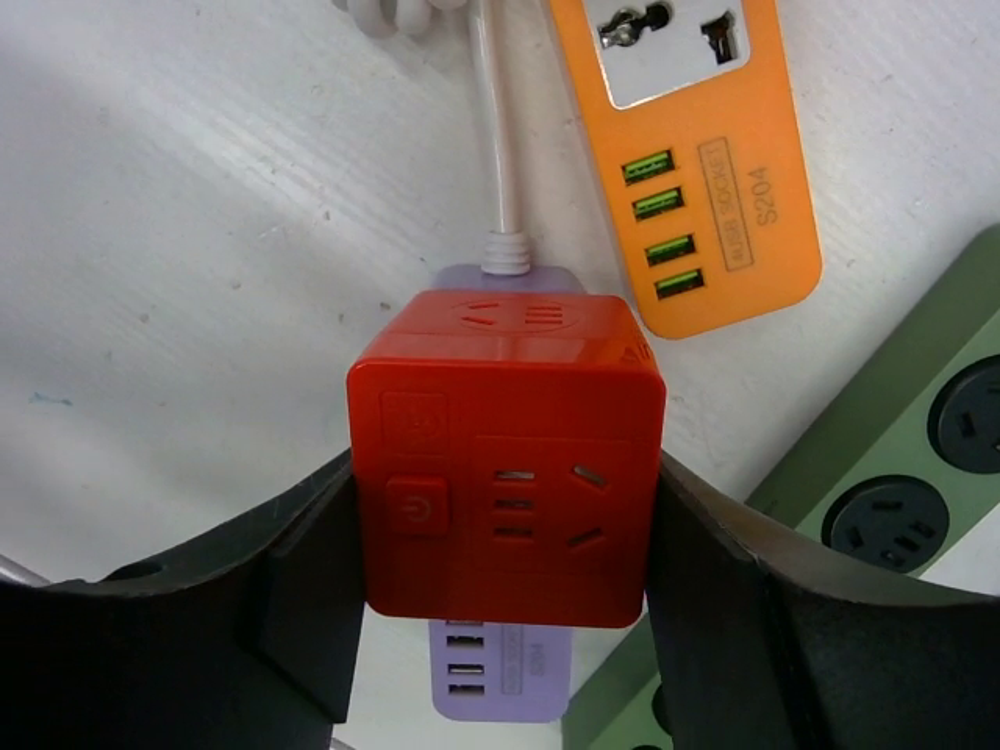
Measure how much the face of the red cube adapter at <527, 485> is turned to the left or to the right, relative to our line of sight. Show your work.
Normal (right, down, forward): x=-0.08, y=0.36, z=-0.93
Result: 3 degrees left
